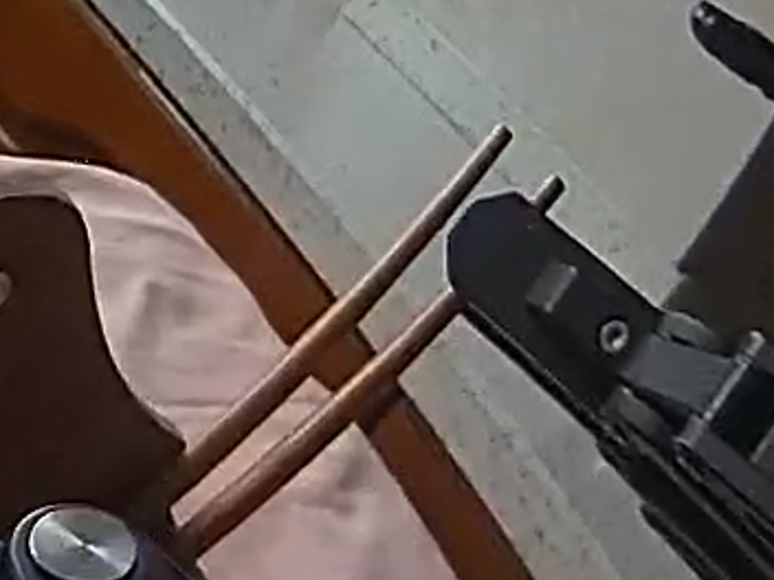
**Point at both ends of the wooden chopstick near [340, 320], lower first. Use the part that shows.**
[155, 498] and [508, 127]

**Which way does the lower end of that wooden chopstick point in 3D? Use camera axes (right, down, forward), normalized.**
(-0.69, 0.70, -0.17)

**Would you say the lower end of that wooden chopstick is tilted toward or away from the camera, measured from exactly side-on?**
Toward

